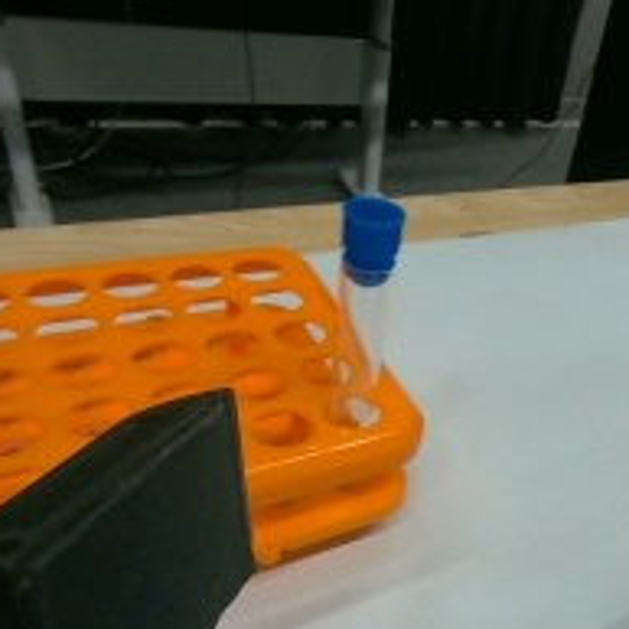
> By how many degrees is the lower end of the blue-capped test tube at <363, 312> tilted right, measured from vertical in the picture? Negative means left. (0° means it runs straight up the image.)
-6
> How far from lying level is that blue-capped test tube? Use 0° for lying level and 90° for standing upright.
86 degrees.
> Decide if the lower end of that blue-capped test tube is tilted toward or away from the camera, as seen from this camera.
Away.
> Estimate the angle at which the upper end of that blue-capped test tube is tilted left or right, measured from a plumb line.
Right by 1 degree.
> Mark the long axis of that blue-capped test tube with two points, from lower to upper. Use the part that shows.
<352, 426> and <375, 196>
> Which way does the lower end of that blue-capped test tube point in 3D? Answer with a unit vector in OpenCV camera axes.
(-0.04, 0.80, 0.60)
